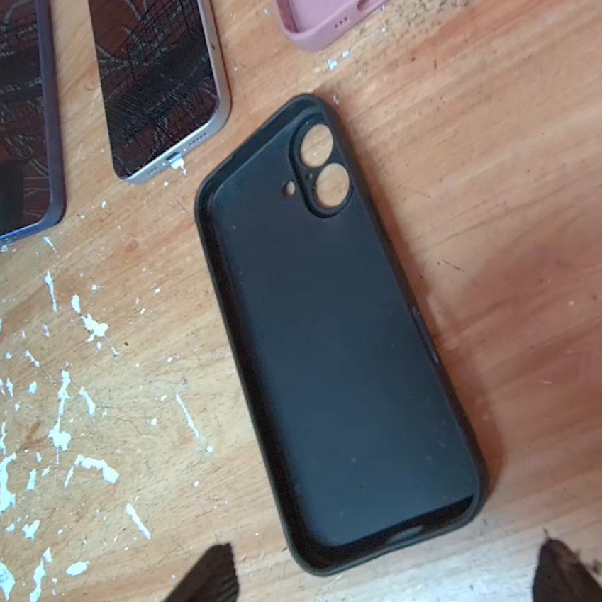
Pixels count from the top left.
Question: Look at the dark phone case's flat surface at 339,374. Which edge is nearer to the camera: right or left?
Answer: right

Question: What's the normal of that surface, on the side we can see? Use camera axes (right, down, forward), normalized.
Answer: x=-0.59, y=-0.08, z=-0.80

